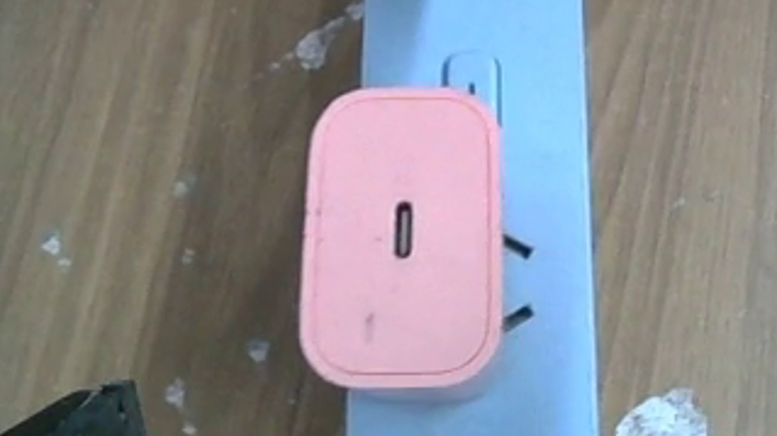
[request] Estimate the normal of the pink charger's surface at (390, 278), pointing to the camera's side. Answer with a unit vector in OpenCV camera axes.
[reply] [-0.12, -0.23, -0.96]
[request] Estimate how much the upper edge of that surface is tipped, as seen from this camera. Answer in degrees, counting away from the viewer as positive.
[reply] 10
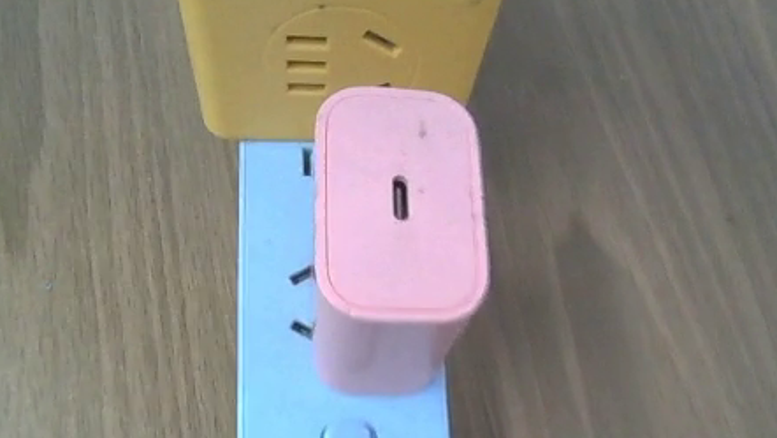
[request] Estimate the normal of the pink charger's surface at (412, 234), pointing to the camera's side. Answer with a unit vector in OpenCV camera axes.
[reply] [0.08, -0.50, -0.86]
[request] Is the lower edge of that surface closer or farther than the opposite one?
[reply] Closer
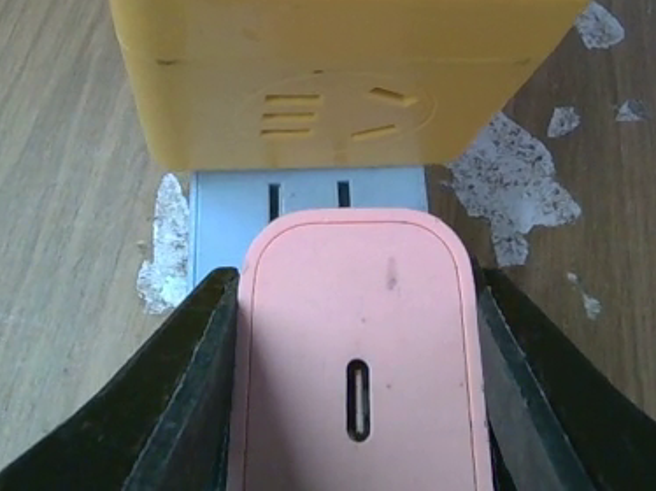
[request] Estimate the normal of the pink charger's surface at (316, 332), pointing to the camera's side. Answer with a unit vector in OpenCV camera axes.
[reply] [-0.03, -0.21, -0.98]
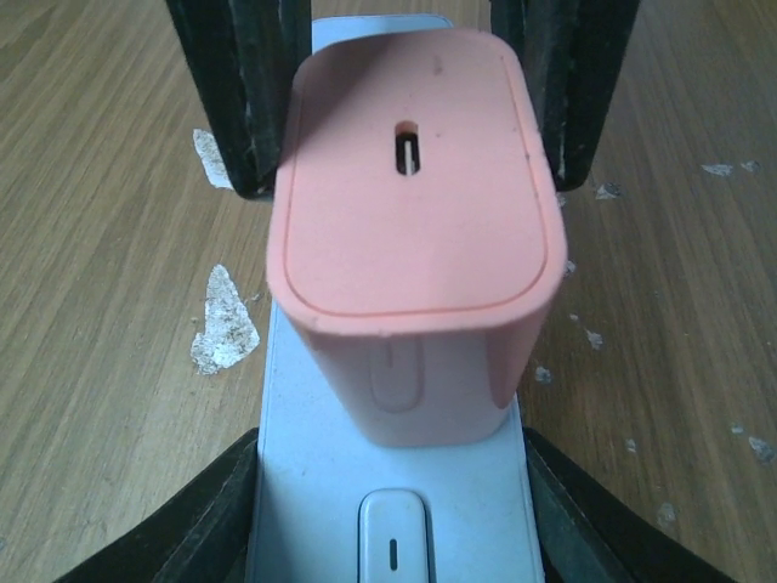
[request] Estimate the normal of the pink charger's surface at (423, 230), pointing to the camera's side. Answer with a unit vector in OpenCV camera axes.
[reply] [-0.09, -0.50, -0.86]
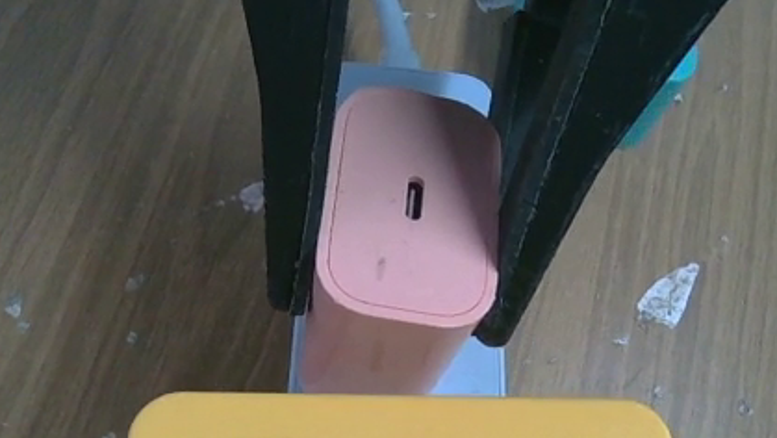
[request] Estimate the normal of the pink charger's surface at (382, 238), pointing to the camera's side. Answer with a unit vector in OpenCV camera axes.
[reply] [0.18, -0.55, -0.81]
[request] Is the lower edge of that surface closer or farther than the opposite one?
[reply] Closer
